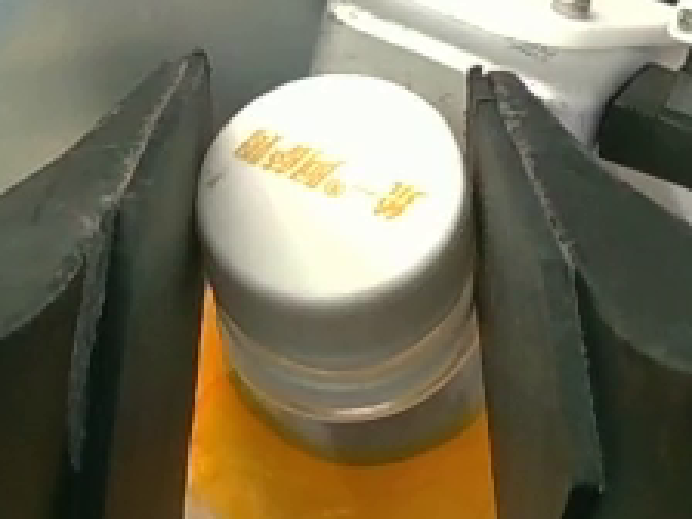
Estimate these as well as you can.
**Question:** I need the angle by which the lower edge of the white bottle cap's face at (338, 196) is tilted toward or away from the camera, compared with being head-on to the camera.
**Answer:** 32 degrees toward the camera

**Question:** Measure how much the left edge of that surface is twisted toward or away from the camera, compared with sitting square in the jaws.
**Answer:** 4 degrees away from the camera

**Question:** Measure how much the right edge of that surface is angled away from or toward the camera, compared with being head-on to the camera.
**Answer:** 6 degrees toward the camera

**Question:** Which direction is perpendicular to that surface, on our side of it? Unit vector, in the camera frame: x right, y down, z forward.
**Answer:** (-0.09, -0.48, -0.87)

